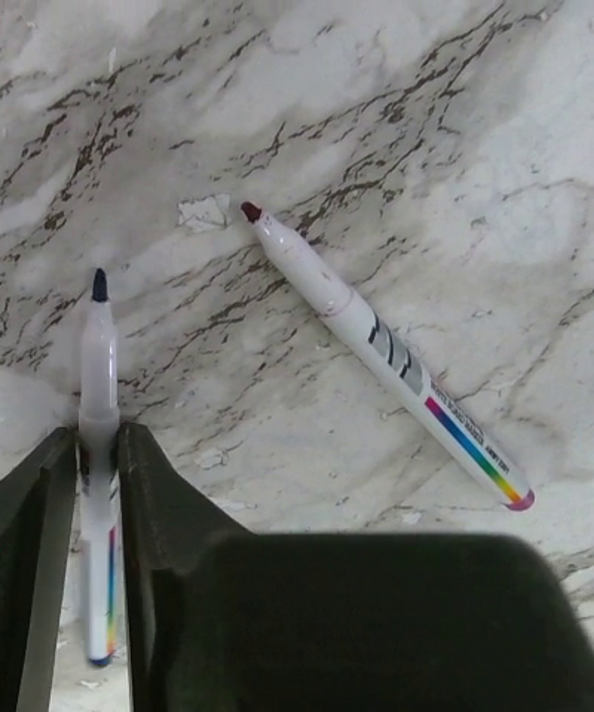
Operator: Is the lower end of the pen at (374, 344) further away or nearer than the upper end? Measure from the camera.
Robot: further away
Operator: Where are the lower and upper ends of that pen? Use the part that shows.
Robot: (526, 508) and (243, 203)
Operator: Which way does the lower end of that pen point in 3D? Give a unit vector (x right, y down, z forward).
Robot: [0.57, 0.57, 0.59]
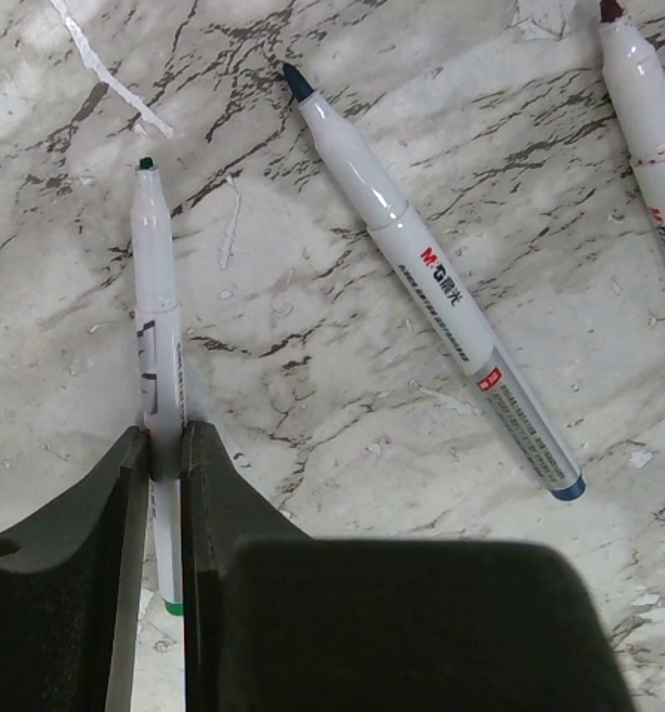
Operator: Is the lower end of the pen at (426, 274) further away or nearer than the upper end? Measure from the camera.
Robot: further away
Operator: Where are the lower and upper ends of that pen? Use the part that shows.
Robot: (574, 498) and (284, 65)
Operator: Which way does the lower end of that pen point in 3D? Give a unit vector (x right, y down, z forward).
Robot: [0.54, 0.68, 0.50]
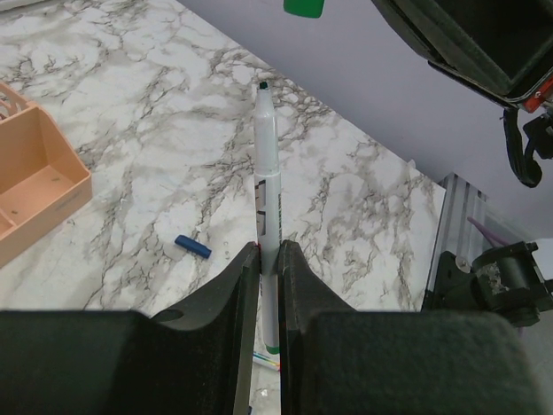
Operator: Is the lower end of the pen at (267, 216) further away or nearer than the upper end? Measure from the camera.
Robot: further away
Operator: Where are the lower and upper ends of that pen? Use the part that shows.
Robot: (271, 353) and (264, 82)
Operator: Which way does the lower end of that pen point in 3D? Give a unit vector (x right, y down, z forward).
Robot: [0.01, 0.90, 0.44]
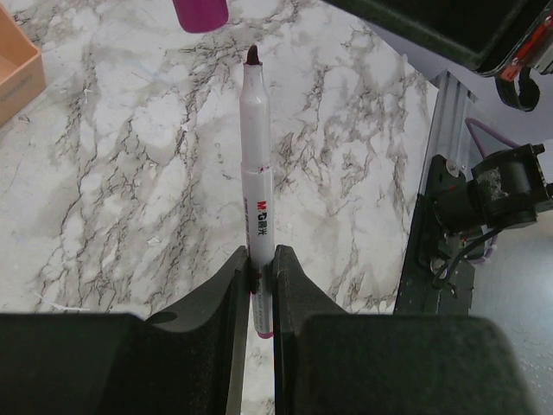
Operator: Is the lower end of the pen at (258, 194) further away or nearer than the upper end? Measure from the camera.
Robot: further away
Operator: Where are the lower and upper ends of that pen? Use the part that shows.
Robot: (265, 337) and (251, 45)
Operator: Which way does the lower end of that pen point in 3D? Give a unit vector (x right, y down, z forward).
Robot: [0.01, 0.84, 0.54]
